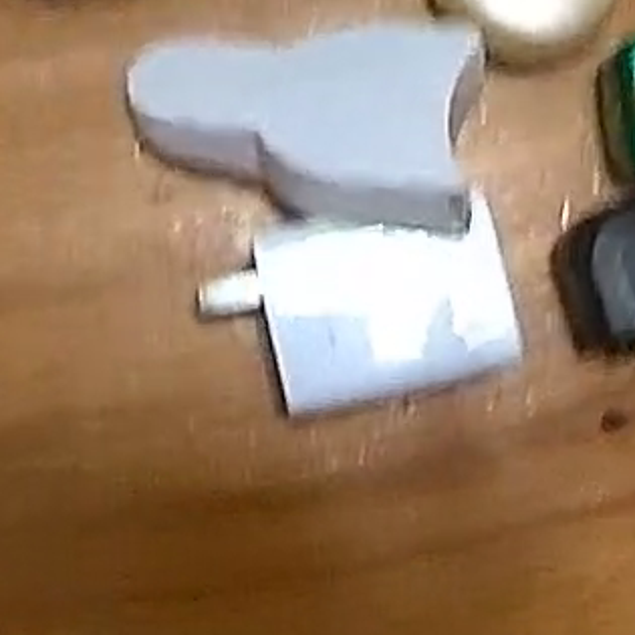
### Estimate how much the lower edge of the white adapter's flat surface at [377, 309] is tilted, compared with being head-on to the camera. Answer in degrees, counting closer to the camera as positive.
0

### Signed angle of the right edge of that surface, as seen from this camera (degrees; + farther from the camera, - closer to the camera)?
5

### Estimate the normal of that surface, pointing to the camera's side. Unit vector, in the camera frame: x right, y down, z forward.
x=0.04, y=0.01, z=-1.00

